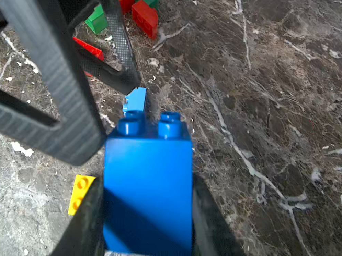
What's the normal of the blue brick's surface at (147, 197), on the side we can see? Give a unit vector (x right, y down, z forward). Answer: (0.06, 0.18, -0.98)
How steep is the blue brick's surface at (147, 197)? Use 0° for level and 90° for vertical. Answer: 23°
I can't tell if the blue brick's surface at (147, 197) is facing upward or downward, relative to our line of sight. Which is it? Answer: downward
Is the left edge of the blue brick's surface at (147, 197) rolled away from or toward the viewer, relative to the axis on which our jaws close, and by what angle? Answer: 3° away from the viewer
